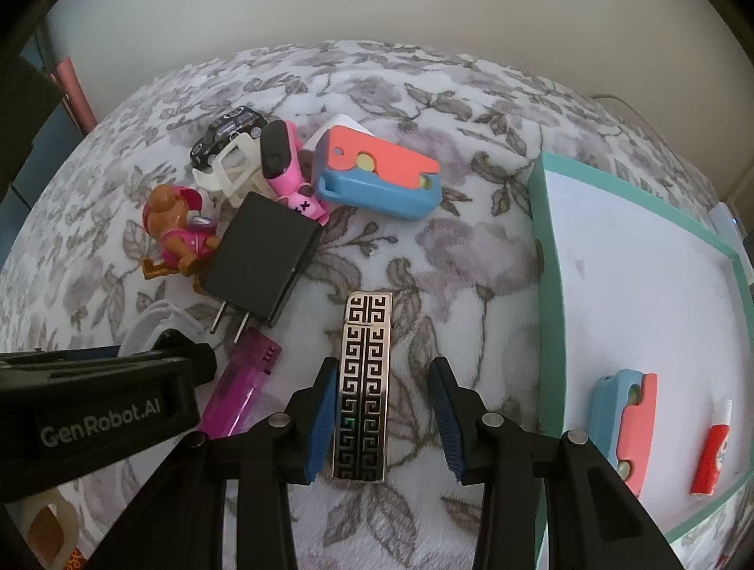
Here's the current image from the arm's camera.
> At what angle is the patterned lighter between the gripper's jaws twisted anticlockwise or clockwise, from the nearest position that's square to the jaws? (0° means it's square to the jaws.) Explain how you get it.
Ends: upper <371, 290>; lower <355, 480>
Axis, lower to upper (right, down, forward): x=0.08, y=-0.93, z=0.36
Fingers: x=0.02, y=-0.24, z=0.97
Result: 5° clockwise
